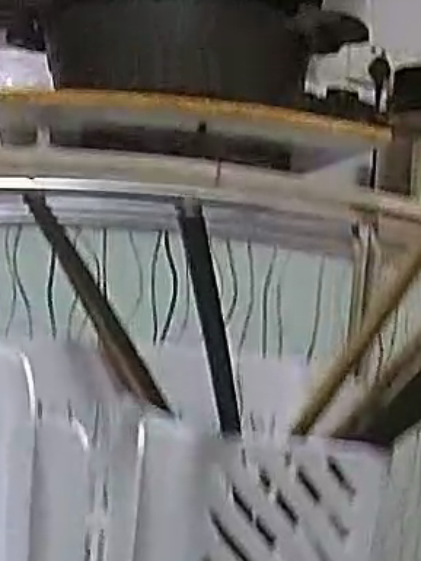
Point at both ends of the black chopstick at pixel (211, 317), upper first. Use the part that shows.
(187, 201) and (232, 435)
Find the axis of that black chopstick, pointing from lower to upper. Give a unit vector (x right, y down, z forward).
(-0.13, -0.83, -0.54)
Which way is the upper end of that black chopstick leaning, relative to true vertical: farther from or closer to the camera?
Closer
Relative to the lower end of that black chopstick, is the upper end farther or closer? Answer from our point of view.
Closer
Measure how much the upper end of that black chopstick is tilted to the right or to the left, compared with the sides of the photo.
Left by 11°
